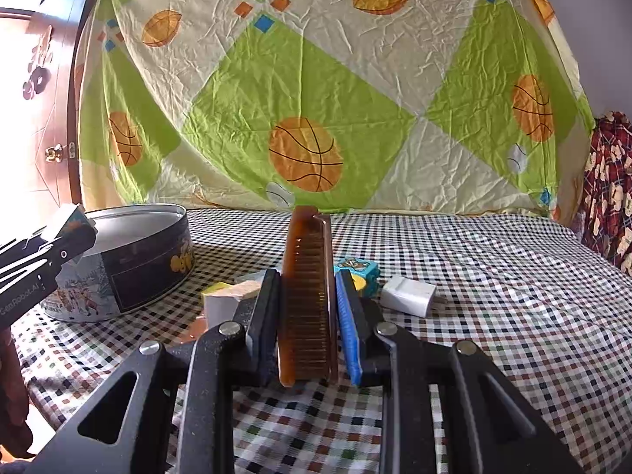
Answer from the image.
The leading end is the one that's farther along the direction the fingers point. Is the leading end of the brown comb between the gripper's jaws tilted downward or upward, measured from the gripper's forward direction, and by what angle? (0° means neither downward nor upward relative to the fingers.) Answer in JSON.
{"direction": "up", "degrees": 30}
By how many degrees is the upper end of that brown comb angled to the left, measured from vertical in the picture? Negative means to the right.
-2
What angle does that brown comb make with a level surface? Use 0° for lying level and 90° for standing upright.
31 degrees.
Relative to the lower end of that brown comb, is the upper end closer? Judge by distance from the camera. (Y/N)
N
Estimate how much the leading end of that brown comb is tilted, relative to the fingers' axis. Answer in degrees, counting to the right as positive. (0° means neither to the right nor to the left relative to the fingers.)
2
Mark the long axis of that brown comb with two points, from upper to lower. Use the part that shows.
[311, 206] and [306, 387]
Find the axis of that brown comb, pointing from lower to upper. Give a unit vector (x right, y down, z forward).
(0.01, -0.78, 0.63)
